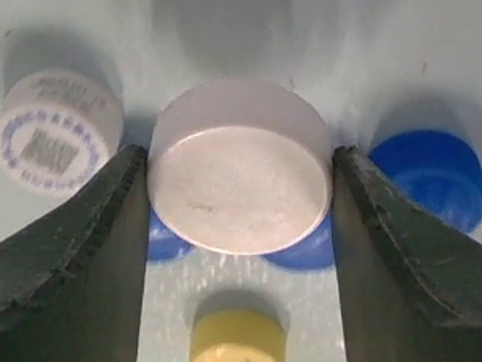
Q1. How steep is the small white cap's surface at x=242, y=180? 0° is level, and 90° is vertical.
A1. 5°.

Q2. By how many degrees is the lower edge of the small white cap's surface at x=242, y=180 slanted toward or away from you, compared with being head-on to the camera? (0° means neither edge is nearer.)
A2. 39° away.

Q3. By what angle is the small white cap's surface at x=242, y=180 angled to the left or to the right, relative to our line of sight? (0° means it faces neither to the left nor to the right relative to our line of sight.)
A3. 1° left.

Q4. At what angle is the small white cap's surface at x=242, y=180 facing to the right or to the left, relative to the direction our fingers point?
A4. 0°.

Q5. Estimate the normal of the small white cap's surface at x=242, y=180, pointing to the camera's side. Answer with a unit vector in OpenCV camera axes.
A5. (-0.01, 0.62, -0.78)

